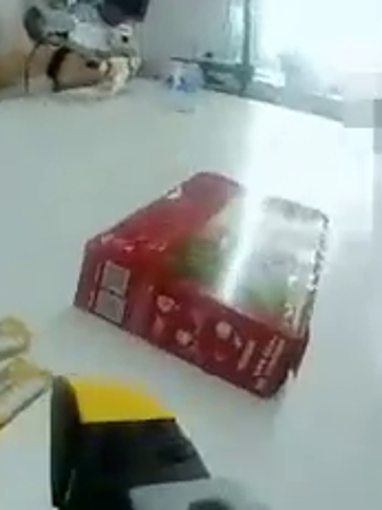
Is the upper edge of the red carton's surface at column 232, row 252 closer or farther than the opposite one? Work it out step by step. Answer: Normal (right, down, forward): (0.24, -0.87, -0.42)
Result: farther
